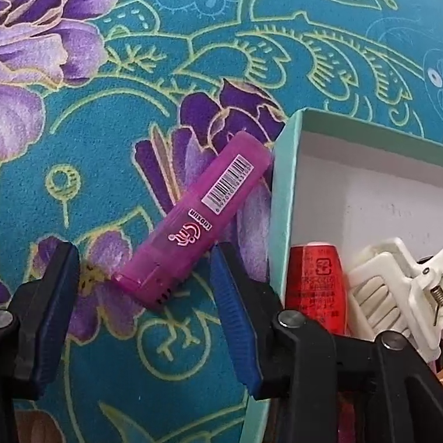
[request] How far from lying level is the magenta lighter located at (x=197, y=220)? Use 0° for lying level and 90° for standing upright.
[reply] 1 degree
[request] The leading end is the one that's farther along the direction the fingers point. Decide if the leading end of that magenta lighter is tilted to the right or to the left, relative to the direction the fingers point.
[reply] right
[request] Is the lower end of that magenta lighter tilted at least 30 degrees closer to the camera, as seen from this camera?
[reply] no
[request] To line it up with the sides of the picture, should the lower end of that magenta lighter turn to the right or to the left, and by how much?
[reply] turn it right by 39 degrees
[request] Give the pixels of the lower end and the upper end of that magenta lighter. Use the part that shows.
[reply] (x=132, y=297) and (x=259, y=141)
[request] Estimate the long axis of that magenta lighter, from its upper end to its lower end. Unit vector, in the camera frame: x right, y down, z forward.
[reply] [-0.56, 0.74, -0.37]
